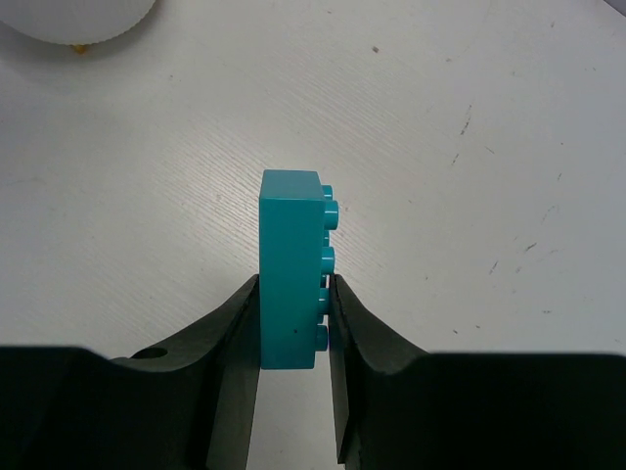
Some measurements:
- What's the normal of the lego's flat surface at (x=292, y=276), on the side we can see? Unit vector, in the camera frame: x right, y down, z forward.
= x=0.07, y=0.37, z=-0.93
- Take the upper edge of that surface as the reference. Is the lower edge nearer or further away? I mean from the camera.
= Further away
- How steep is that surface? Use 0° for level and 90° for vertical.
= 31°
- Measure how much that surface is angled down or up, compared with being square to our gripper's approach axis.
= 28° up
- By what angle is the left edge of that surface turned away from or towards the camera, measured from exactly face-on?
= 1° towards
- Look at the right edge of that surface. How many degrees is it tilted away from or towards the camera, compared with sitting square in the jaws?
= 4° away
